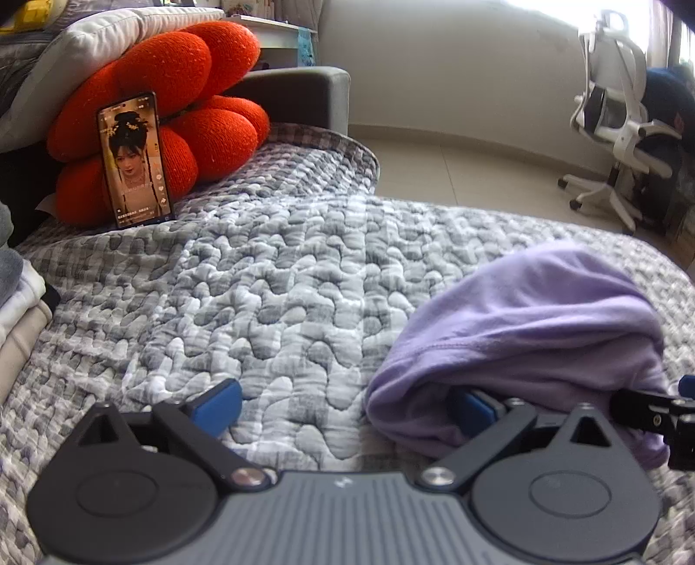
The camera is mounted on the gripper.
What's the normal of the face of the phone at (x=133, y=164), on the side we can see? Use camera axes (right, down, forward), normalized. (0.34, 0.40, -0.85)
